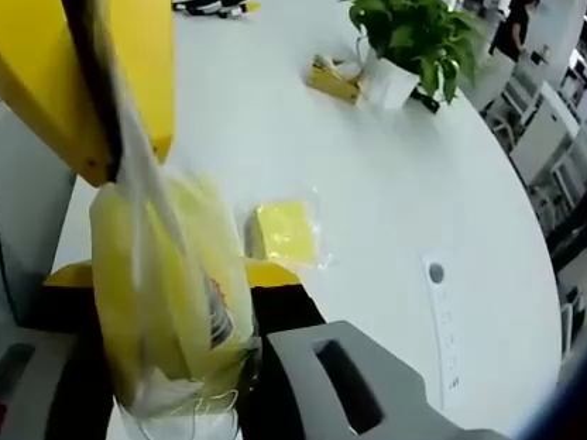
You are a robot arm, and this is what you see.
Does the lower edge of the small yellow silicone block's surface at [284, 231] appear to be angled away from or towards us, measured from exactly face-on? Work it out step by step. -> Normal (right, down, forward): [0.34, -0.48, -0.81]
Result: towards us
